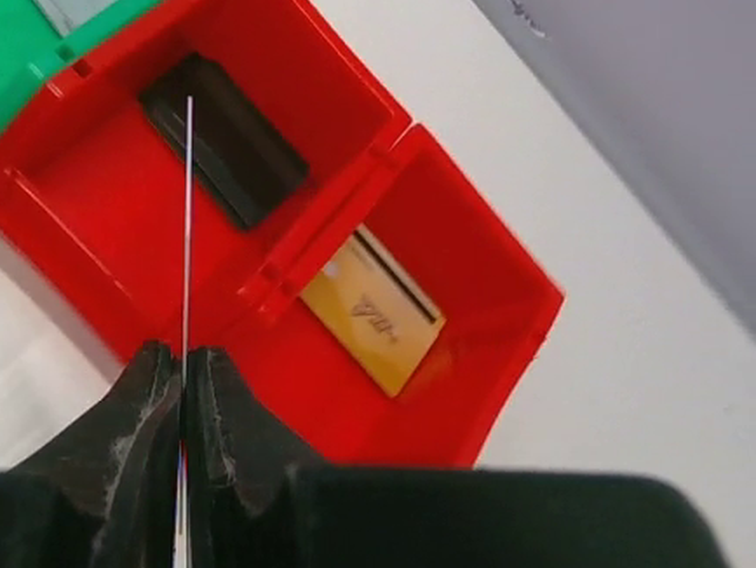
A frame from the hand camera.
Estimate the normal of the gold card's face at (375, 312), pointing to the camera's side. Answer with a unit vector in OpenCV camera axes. [0.60, -0.20, -0.78]
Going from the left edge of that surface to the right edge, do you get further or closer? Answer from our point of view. Further
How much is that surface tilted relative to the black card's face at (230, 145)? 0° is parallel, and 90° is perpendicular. 1°
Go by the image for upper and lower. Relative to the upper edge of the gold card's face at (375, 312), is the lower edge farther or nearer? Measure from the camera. Nearer
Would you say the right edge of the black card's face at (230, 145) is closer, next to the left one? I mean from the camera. No
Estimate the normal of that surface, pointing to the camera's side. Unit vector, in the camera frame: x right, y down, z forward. [0.58, -0.22, -0.78]
